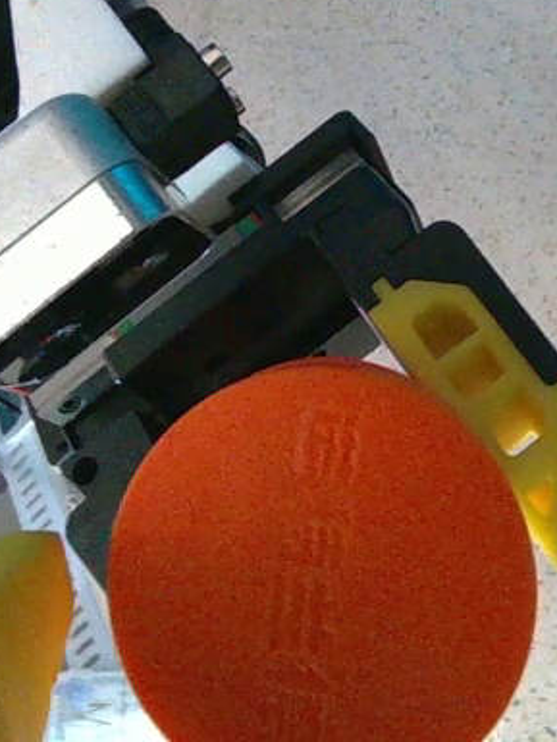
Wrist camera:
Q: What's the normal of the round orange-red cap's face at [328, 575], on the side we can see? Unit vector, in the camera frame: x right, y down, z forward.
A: x=-0.11, y=-0.06, z=-0.99
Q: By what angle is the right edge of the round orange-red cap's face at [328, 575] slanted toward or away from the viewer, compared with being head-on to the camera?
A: 3 deg toward.
